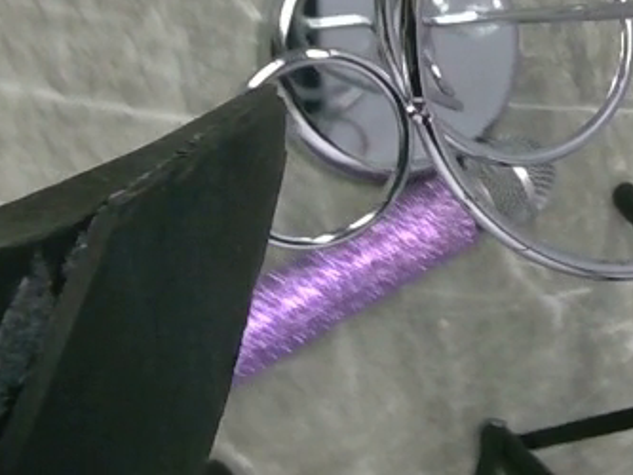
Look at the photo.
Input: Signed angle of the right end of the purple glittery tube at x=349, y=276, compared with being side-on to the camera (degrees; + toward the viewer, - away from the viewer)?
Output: -2
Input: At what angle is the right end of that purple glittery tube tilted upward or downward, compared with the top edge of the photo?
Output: Upward by 33 degrees.
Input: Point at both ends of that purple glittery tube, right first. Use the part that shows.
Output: x=462, y=203 and x=225, y=357
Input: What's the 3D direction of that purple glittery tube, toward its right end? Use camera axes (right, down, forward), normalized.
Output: [0.86, -0.51, 0.02]
